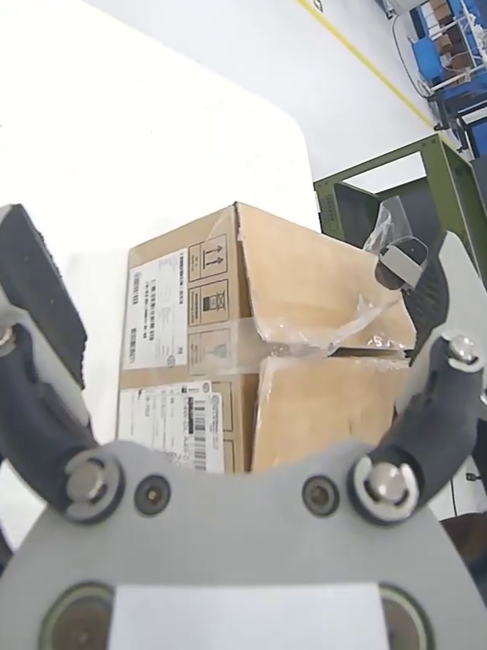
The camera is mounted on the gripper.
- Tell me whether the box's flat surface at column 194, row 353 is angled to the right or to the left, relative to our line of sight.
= Left
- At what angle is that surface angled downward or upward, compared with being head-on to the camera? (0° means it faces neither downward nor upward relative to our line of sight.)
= Up by 2 degrees
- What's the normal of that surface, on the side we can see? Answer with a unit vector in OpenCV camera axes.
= x=-0.67, y=-0.06, z=-0.74
